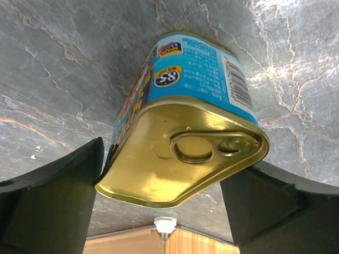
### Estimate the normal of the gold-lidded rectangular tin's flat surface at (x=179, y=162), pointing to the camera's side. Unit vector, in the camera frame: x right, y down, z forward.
[-0.06, 0.75, -0.66]

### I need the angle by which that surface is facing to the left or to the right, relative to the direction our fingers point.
to the left by 5 deg

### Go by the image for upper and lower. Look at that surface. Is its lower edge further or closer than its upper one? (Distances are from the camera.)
further

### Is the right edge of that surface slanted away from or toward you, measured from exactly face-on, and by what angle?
toward me by 4 deg

